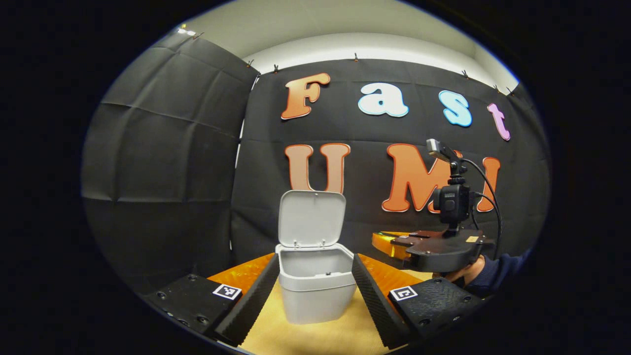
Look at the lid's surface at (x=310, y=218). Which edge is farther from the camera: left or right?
Right.
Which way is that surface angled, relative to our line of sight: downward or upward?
Down.
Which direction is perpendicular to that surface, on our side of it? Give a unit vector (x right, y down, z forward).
[0.31, 0.09, -0.95]
